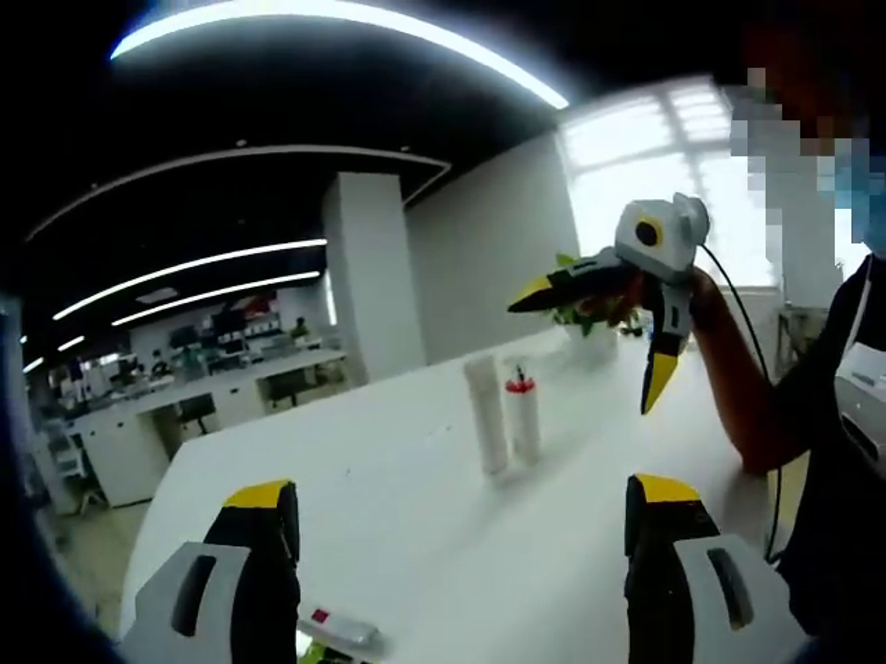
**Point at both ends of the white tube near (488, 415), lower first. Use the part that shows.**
(497, 473) and (477, 357)

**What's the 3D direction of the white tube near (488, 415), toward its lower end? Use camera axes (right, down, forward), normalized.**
x=0.20, y=0.97, z=0.10

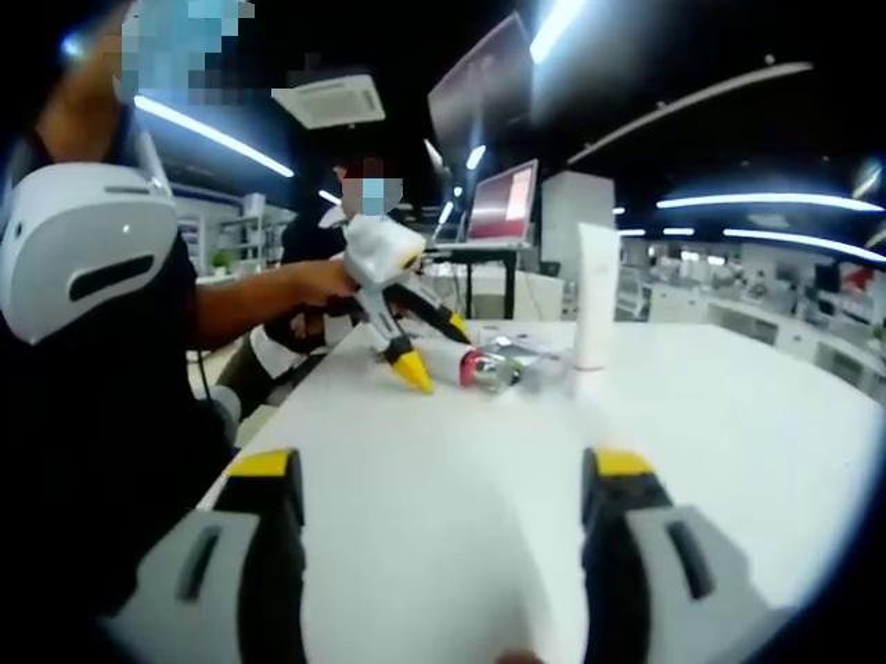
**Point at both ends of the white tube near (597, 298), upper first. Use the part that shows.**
(602, 225) and (586, 371)

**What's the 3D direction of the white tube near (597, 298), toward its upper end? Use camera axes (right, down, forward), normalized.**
x=0.05, y=-0.97, z=-0.22

